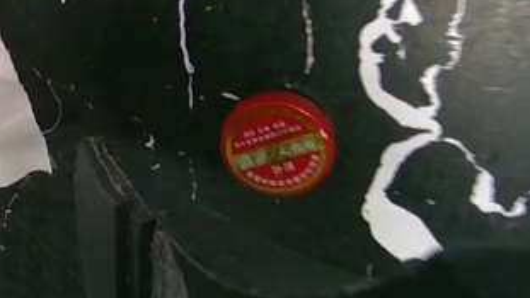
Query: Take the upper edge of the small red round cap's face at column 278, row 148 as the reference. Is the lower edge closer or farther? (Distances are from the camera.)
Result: farther
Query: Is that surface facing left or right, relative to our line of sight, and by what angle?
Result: left by 5 degrees
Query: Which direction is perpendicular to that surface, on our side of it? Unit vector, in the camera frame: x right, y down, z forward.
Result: [-0.09, 0.40, -0.91]
